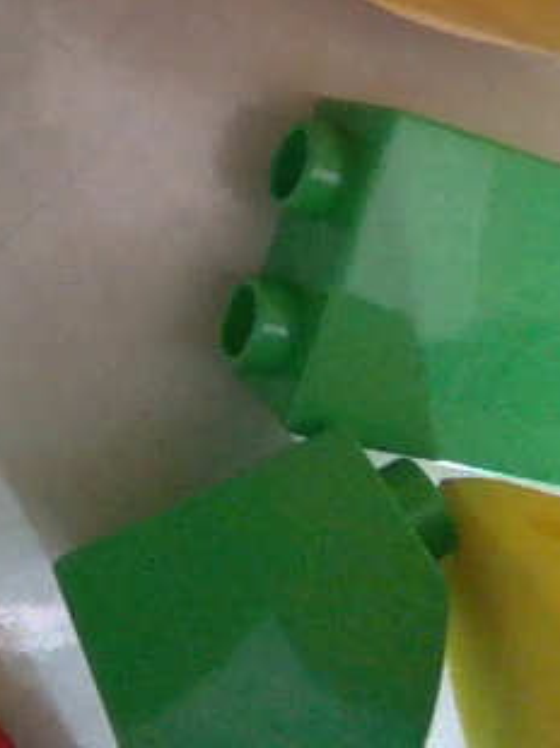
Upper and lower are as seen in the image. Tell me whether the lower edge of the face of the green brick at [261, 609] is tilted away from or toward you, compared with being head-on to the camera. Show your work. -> Normal (right, down, forward): (0.00, -0.50, -0.87)
Result: Toward me.
